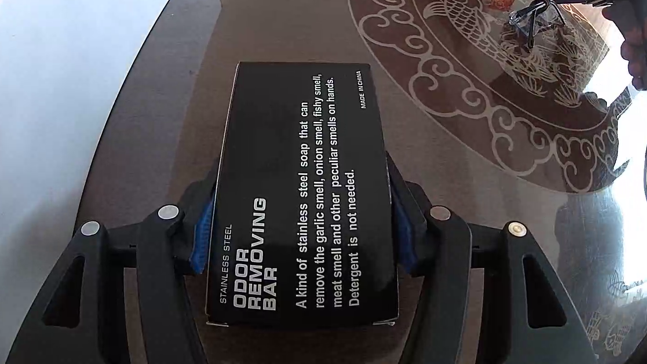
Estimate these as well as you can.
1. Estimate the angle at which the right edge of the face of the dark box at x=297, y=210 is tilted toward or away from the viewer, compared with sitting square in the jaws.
1 degree toward the viewer
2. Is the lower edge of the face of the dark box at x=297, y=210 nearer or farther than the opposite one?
Nearer
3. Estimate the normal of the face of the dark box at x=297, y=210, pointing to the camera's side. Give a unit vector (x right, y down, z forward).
(0.05, -0.40, -0.92)
